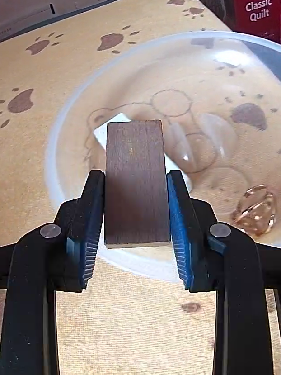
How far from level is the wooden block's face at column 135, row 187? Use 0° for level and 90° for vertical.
17 degrees
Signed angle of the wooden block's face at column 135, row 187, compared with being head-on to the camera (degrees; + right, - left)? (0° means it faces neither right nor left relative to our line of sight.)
1
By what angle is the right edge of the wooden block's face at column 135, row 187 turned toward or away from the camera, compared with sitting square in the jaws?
away from the camera by 1 degree
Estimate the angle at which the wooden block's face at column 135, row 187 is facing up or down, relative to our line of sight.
up by 21 degrees
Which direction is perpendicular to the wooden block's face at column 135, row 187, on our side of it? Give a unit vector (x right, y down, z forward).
x=0.03, y=-0.35, z=-0.93
